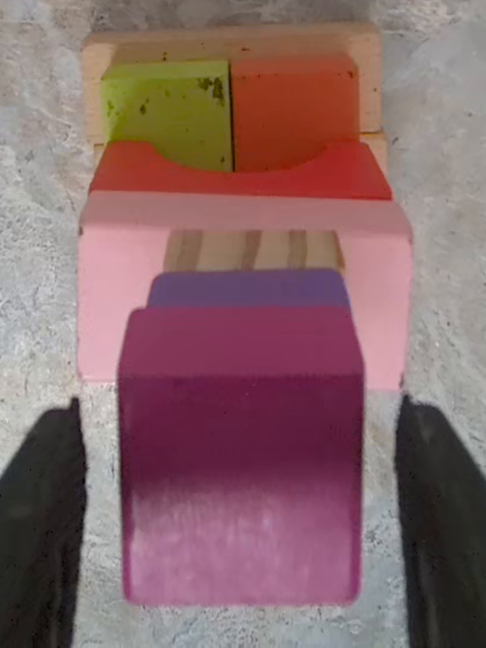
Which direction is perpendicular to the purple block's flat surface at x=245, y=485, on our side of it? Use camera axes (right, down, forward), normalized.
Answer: [-0.01, 0.49, -0.87]
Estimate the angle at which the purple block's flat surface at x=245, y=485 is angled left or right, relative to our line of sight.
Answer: 1° left.
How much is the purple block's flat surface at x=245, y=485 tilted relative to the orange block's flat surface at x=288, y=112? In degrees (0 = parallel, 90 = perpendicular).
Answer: 3°.
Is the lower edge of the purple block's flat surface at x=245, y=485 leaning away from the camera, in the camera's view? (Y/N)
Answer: Y
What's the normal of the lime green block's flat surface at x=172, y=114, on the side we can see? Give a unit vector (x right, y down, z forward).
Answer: [-0.01, 0.45, -0.89]
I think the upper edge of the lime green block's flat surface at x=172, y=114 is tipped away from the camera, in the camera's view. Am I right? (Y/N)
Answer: N
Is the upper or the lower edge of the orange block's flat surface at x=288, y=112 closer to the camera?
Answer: Upper.
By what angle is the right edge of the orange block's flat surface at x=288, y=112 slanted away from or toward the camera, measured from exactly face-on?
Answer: 3° away.
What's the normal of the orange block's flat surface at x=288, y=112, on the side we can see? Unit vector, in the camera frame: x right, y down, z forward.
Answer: [0.00, 0.44, -0.90]
